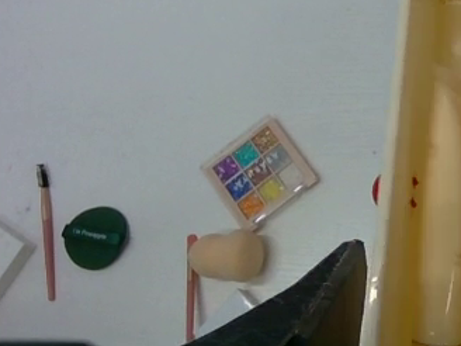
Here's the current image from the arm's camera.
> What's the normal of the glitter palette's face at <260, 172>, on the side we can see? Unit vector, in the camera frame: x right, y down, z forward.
(-0.42, -0.28, -0.86)
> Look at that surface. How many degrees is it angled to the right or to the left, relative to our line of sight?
23 degrees left
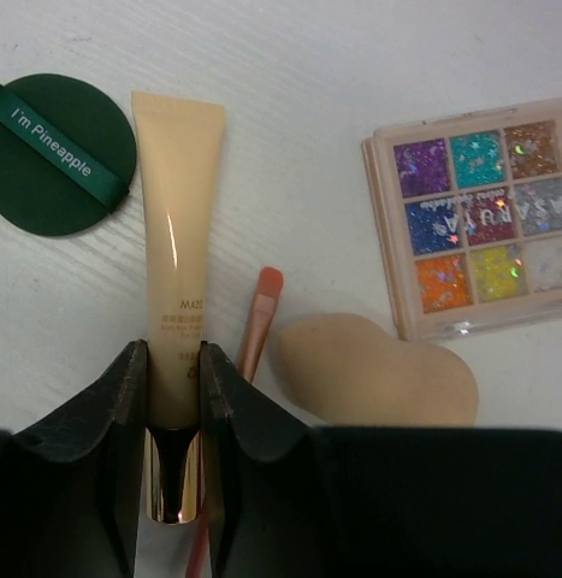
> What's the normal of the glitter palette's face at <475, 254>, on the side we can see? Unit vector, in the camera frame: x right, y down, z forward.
(0.28, -0.01, -0.96)
